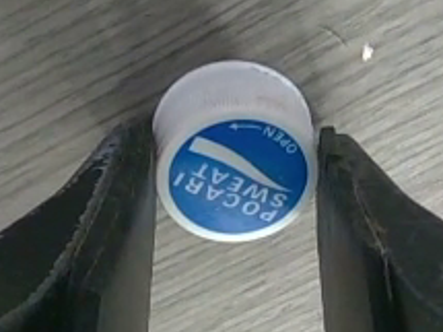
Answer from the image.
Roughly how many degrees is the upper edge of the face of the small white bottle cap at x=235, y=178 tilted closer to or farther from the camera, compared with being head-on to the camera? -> 31 deg closer to the camera
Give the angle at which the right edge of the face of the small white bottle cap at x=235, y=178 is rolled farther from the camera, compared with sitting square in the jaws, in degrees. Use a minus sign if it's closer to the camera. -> 3
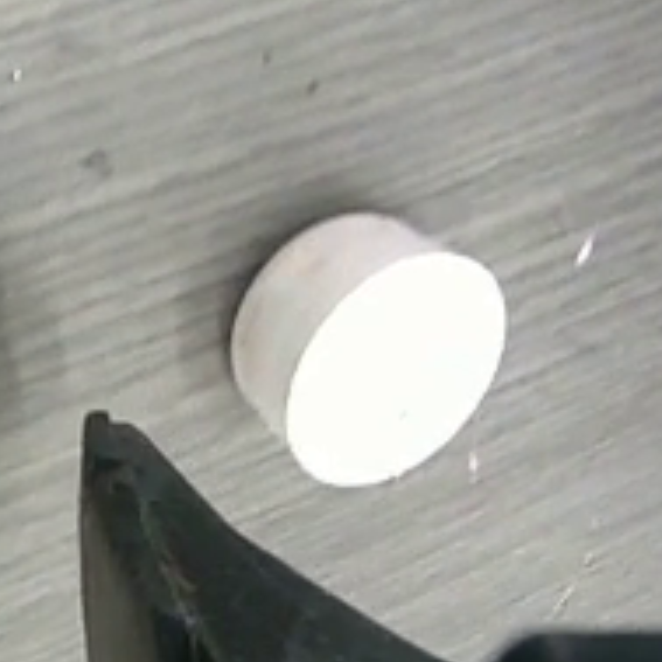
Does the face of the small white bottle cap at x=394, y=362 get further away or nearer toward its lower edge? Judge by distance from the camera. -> further away
